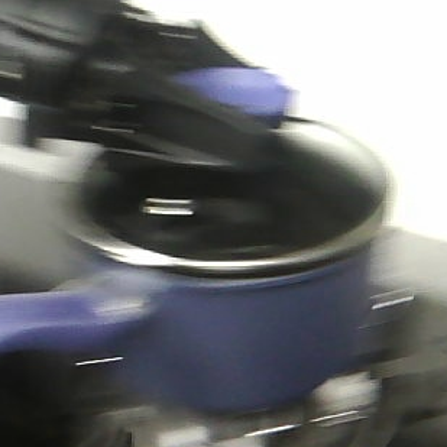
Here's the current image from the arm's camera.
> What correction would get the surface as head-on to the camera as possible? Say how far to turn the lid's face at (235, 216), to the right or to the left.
Turn it left by 2°
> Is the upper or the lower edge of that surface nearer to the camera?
Lower
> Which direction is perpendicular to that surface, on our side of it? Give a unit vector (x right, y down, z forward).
x=0.00, y=-0.87, z=-0.50
